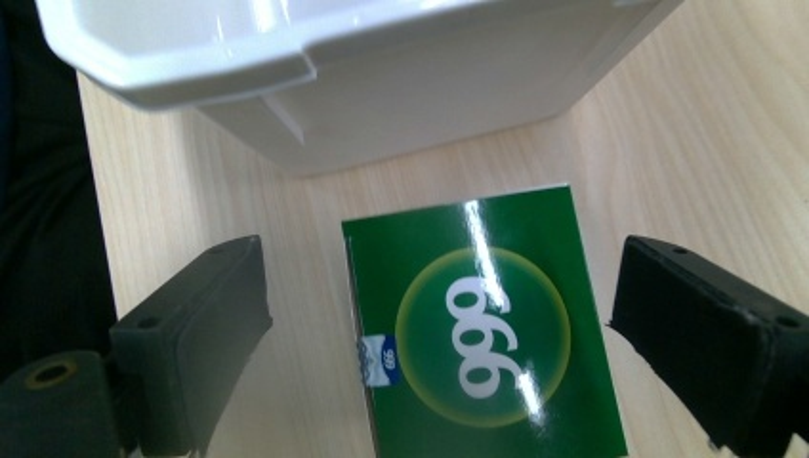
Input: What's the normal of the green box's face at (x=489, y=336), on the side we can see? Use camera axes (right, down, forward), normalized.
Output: (-0.02, -0.12, -0.99)
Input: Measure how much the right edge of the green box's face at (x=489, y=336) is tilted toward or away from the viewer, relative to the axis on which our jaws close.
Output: 2° toward the viewer
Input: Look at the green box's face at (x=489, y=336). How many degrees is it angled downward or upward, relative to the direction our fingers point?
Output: 25° upward
